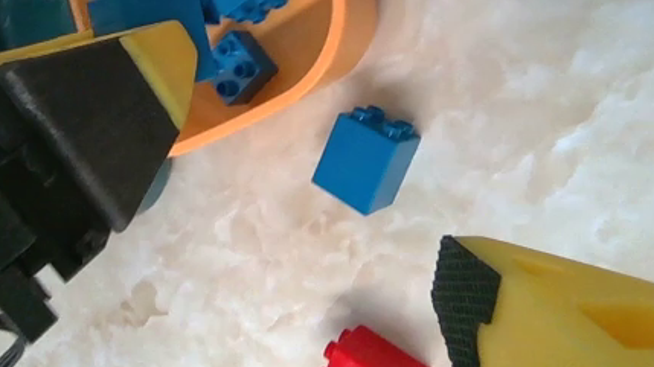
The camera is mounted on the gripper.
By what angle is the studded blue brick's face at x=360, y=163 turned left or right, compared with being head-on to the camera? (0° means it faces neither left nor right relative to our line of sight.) 25° left
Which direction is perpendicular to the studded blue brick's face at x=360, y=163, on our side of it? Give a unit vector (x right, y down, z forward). [-0.46, 0.15, -0.87]
